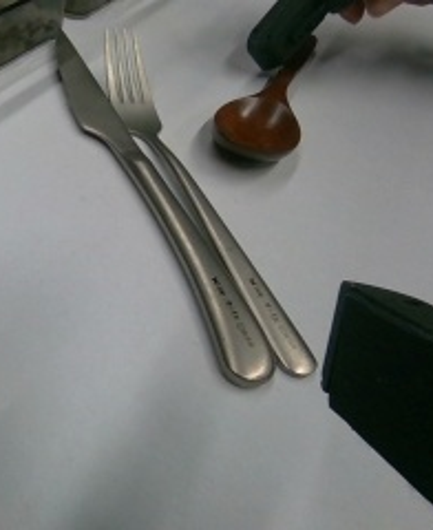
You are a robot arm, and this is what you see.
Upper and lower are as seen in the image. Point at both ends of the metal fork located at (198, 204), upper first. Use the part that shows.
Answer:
(93, 42) and (307, 374)
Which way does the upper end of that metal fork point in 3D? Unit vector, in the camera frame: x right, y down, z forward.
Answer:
(-0.43, -0.75, 0.50)
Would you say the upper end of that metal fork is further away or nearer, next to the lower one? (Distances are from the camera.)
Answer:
Further away
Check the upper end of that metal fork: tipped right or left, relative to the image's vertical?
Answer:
Left
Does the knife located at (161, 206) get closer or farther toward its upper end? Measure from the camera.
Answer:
Farther
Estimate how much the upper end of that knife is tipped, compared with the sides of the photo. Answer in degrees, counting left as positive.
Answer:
33
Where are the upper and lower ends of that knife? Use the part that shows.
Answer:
(51, 38) and (271, 377)
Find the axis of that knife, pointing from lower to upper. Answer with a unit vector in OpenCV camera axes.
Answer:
(-0.48, -0.74, 0.47)
